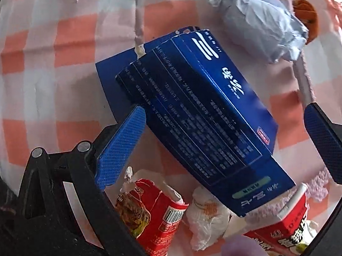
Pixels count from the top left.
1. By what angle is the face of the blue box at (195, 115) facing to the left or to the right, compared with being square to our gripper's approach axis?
Right by 6°.
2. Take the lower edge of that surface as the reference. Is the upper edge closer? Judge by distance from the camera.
Yes.
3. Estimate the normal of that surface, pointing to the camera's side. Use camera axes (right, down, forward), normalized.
[-0.18, 0.26, -0.95]
